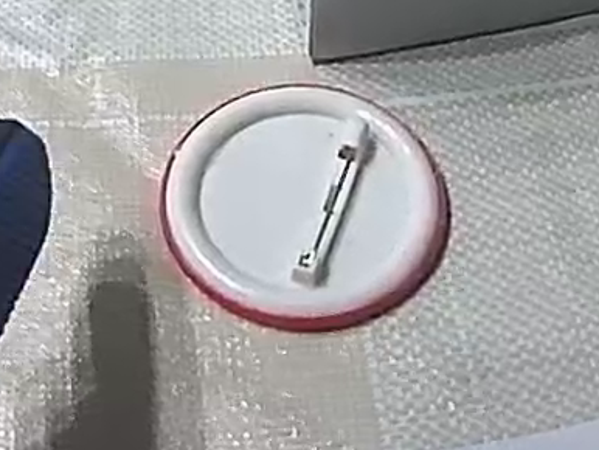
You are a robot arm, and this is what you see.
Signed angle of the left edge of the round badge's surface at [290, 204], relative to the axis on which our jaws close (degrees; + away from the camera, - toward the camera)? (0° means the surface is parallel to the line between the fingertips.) -3
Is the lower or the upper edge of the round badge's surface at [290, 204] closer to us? Lower.
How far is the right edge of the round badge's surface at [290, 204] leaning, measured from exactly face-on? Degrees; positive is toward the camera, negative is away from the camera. -1
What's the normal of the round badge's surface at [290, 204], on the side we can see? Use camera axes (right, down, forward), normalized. [0.02, -0.47, -0.88]
